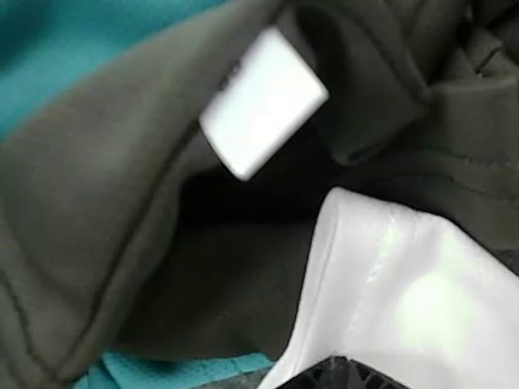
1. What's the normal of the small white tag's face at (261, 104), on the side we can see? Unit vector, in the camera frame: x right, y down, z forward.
x=-0.40, y=-0.23, z=-0.89
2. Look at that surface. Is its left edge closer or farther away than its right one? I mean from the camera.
farther away
